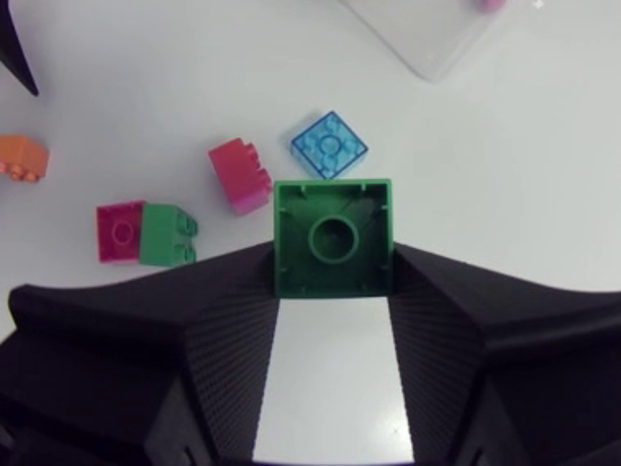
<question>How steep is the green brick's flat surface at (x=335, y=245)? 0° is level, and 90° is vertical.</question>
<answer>6°</answer>
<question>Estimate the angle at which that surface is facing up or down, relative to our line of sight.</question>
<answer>3° up</answer>
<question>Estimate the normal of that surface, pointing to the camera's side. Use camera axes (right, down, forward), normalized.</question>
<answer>(-0.04, -0.08, -1.00)</answer>
